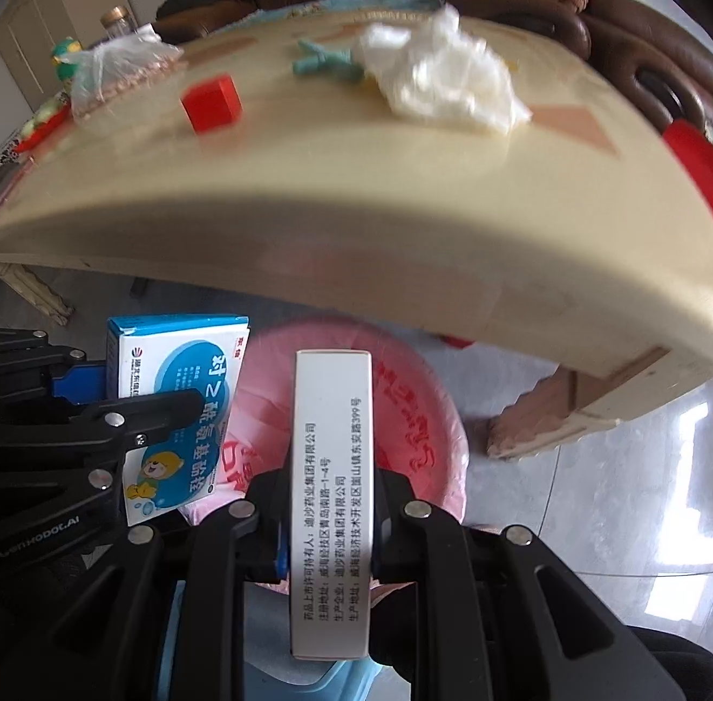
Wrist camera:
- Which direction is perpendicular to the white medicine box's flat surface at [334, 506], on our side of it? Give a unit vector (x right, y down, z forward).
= [0.04, -0.35, -0.94]
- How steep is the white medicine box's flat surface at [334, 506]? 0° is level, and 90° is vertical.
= 7°
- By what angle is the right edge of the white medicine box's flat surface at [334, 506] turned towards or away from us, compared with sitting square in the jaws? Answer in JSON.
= {"direction": "towards", "degrees": 2}
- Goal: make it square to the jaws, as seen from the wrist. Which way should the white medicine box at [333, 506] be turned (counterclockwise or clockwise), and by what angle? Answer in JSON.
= {"turn": "none", "degrees": 0}
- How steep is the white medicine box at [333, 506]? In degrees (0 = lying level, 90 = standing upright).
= 4°
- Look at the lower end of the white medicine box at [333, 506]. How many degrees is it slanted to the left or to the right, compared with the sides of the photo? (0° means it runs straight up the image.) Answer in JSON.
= {"direction": "none", "degrees": 0}
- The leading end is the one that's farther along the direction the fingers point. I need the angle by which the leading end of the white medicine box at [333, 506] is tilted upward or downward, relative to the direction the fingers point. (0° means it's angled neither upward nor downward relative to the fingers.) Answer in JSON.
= {"direction": "up", "degrees": 57}
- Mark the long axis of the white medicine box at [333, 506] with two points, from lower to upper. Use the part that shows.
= [333, 659] and [333, 349]
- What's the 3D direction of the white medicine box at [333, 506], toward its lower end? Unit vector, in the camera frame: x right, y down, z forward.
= [0.03, 0.94, -0.35]
